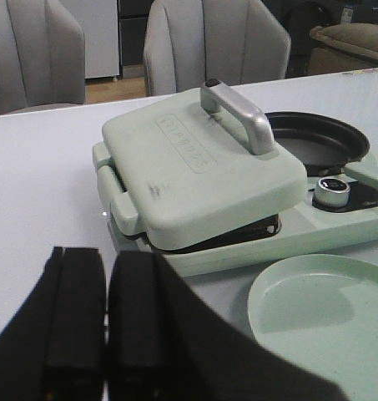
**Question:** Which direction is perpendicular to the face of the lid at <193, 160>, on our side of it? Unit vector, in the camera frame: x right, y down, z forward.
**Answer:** (-0.16, -0.74, -0.65)

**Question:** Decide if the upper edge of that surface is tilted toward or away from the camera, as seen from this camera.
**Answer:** away

